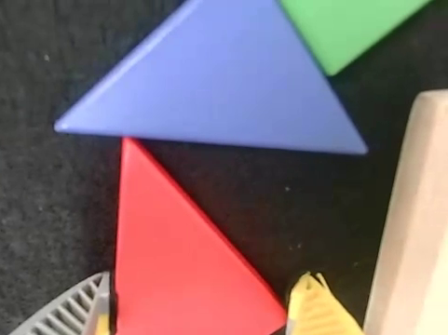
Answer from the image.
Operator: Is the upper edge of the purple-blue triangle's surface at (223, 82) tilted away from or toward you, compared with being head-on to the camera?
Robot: Toward me
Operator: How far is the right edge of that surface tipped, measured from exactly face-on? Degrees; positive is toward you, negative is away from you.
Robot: -9
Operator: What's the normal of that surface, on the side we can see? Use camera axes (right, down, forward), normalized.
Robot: x=0.16, y=0.42, z=-0.89
